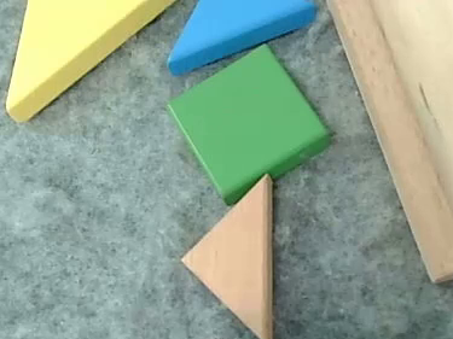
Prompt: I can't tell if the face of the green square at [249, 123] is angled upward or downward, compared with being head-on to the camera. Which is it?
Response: up

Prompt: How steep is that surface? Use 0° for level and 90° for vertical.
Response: 1°

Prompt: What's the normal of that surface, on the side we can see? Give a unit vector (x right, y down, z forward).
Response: (-0.19, -0.41, -0.89)

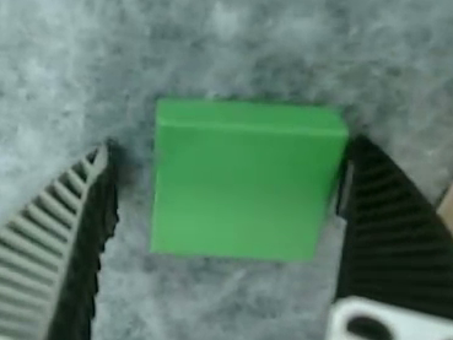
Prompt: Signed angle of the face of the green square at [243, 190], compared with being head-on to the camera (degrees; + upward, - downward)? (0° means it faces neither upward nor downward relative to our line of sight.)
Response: -42

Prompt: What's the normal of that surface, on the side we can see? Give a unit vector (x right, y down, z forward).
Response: (0.07, 0.64, -0.76)

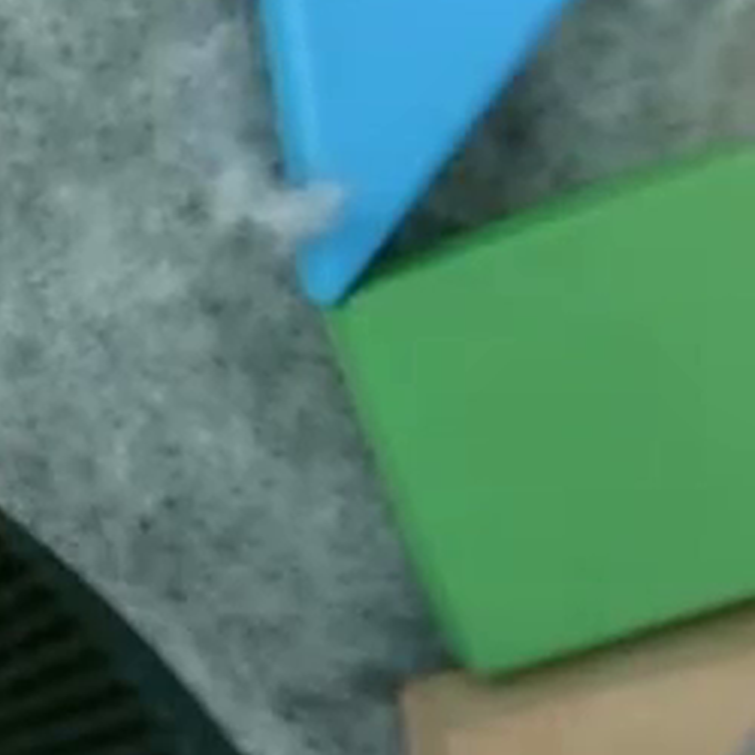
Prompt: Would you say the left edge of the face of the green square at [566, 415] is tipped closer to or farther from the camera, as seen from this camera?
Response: closer

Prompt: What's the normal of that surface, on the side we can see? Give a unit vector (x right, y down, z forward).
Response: (0.27, 0.21, -0.94)

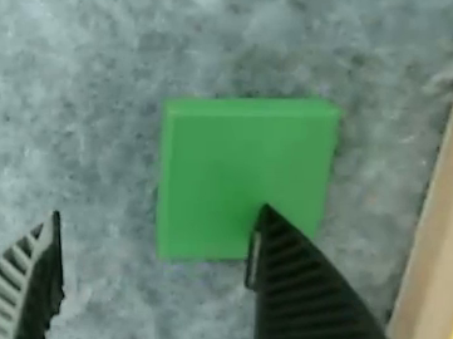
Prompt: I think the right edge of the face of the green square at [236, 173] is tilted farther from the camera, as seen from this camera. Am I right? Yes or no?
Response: yes

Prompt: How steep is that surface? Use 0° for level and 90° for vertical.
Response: 1°

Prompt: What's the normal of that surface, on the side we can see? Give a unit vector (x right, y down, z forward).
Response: (0.24, 0.36, -0.90)

